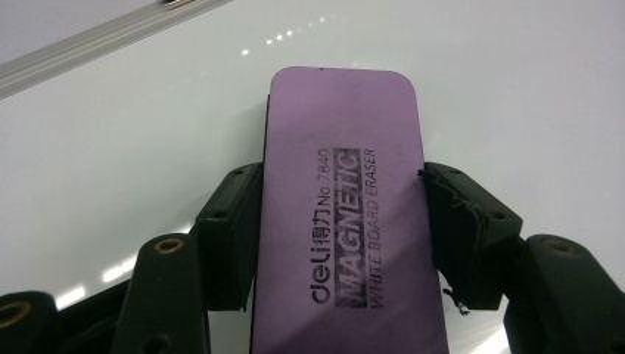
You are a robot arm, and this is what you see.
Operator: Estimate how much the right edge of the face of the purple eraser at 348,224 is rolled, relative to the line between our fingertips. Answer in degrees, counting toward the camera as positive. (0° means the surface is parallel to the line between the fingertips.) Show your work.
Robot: Normal (right, down, forward): (0.06, -0.37, -0.93)
Line between the fingertips: (1.00, 0.00, 0.00)
Result: -3
